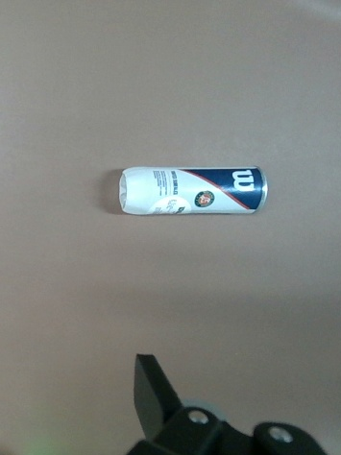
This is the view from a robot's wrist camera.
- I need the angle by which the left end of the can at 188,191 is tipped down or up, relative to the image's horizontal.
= 0 deg
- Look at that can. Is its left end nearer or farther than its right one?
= nearer
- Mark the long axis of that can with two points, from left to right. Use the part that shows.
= 119,191 and 266,192
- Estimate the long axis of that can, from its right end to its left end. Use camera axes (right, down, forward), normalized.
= (-0.95, -0.01, -0.30)
